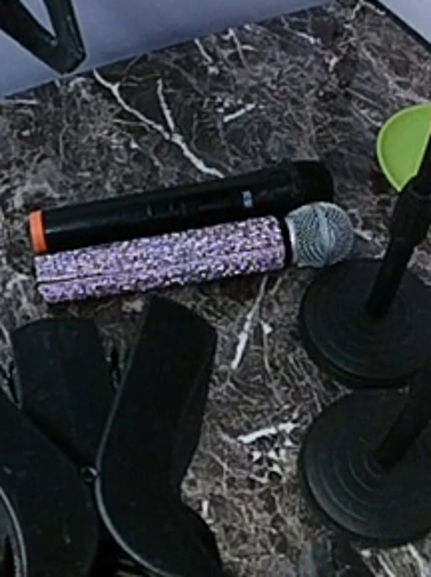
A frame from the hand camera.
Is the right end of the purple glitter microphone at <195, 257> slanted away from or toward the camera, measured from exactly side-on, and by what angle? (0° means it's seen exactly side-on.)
Away by 4°
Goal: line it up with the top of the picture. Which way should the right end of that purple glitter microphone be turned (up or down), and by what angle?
Turn it down by 10°
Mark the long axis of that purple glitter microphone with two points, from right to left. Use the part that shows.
<352, 227> and <38, 284>
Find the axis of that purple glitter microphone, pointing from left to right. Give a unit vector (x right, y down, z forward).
[0.98, -0.18, 0.08]
